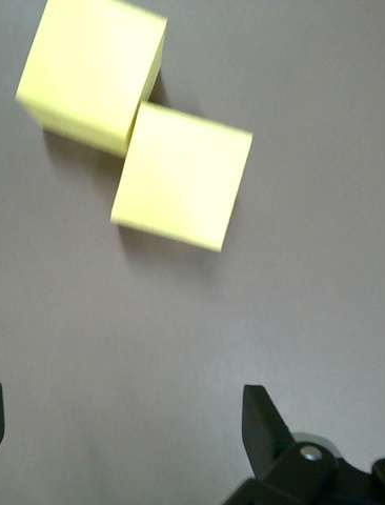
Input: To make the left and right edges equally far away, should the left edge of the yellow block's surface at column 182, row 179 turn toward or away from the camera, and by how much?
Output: Turn it away from the camera by 7°.
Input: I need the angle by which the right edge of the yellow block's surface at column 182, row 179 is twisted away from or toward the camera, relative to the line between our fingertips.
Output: Away from the camera by 2°.
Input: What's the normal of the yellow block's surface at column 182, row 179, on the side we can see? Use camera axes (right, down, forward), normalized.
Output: (0.14, 0.06, -0.99)
